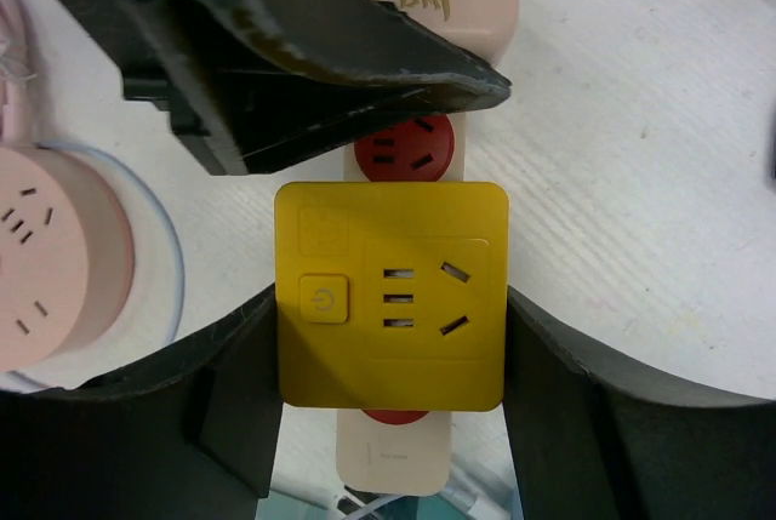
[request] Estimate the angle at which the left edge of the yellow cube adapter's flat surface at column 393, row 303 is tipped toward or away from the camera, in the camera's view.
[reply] away by 1 degree
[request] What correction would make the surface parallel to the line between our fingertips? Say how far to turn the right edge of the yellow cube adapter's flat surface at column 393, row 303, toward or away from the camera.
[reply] 0 degrees
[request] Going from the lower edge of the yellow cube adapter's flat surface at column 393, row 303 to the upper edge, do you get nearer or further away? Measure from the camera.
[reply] nearer
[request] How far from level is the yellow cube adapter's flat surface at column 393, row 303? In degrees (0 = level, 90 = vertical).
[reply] 7 degrees
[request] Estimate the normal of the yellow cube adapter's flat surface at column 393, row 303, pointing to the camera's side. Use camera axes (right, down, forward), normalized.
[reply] x=-0.02, y=0.10, z=-0.99
